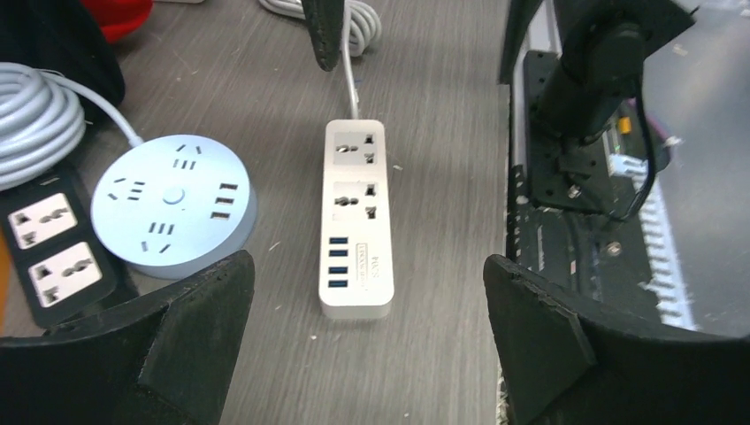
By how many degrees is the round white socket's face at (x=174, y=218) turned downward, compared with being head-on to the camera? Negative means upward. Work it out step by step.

Normal (right, down, forward): (0.11, -0.44, -0.89)
Result: -27

